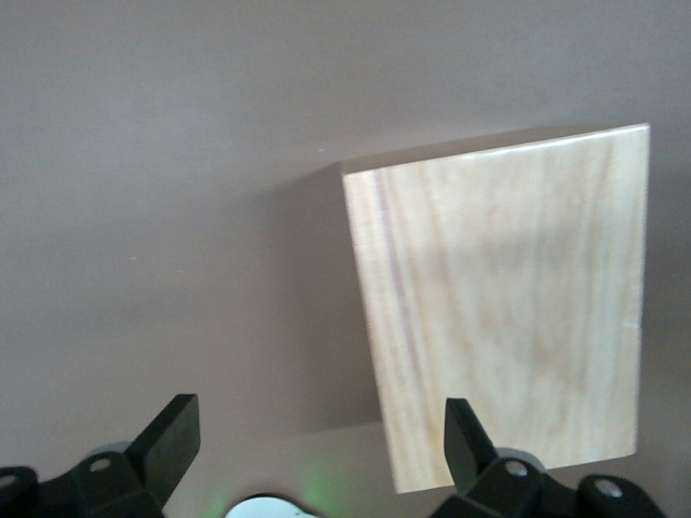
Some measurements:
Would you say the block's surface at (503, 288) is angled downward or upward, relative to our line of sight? Downward
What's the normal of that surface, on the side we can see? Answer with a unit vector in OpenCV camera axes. x=0.02, y=0.28, z=-0.96
